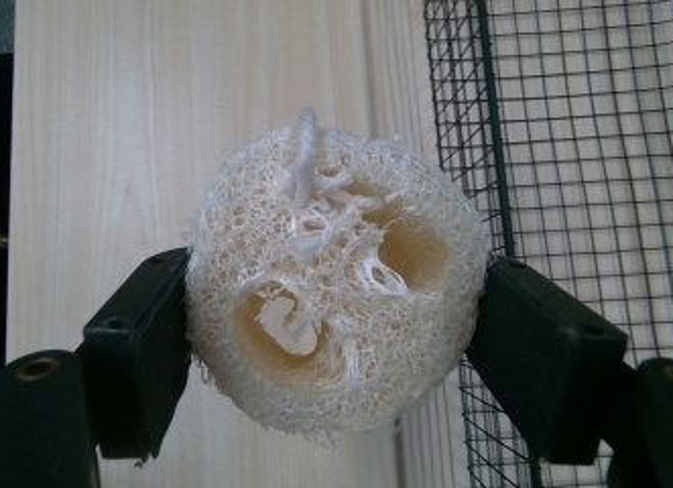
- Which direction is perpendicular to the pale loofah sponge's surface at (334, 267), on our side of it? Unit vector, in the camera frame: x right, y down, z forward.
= (0.14, 0.13, -0.98)
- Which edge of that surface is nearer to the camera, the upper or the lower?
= upper
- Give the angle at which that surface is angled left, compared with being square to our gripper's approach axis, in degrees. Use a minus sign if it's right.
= -1
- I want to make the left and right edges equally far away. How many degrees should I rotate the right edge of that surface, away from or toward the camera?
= turn it 8 deg toward the camera
